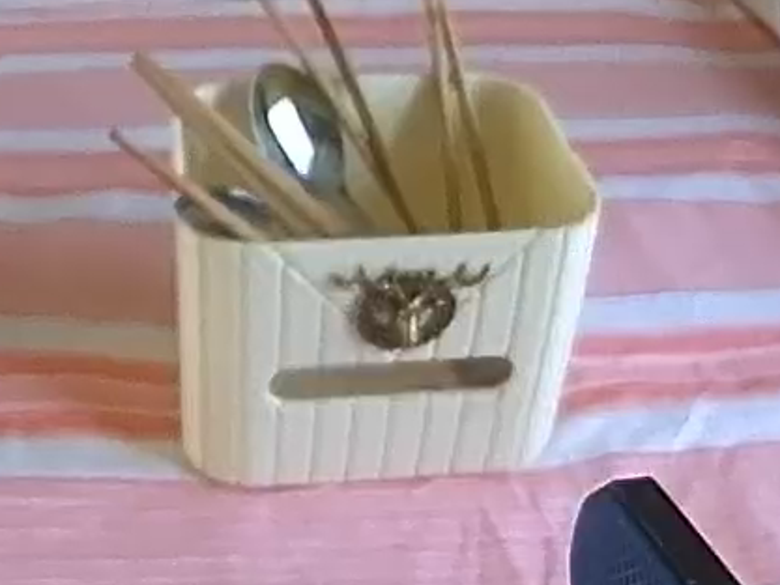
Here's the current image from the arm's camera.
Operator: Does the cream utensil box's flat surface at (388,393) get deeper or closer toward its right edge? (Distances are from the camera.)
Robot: Deeper.
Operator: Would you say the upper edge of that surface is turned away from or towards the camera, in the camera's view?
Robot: Towards.
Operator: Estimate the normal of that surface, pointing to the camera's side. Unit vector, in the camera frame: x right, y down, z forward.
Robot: x=0.18, y=0.61, z=-0.78
